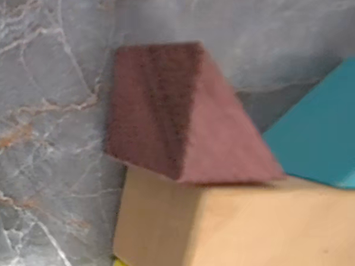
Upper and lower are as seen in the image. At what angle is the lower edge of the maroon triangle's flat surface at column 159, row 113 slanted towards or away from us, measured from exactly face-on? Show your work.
Normal (right, down, forward): (-0.73, 0.02, -0.68)
Result: 1 degree away from us.
